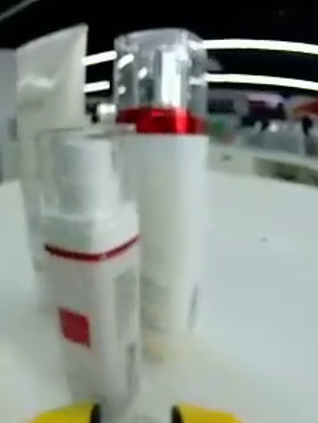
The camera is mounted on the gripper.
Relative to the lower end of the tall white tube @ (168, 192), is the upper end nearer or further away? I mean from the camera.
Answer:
nearer
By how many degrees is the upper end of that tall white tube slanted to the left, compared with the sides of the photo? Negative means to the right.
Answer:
2
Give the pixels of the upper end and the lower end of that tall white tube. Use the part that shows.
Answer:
(159, 29) and (170, 358)
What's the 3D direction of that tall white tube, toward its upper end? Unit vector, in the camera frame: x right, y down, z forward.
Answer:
x=-0.03, y=-0.98, z=-0.20
